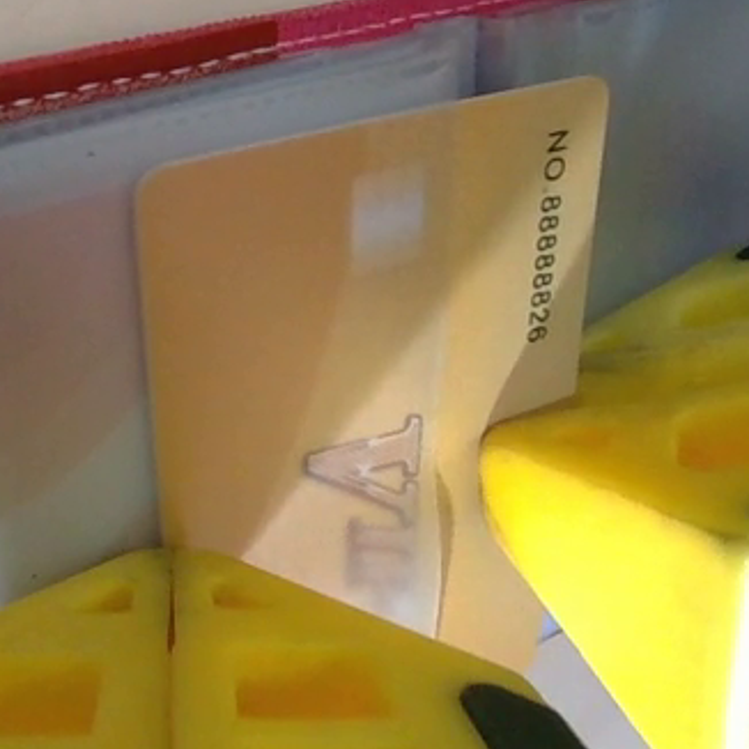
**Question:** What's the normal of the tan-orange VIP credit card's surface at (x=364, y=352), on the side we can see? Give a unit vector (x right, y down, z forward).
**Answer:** (0.60, 0.43, -0.67)

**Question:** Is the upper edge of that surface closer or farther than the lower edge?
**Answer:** Closer

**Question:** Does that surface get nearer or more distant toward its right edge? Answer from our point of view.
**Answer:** More distant

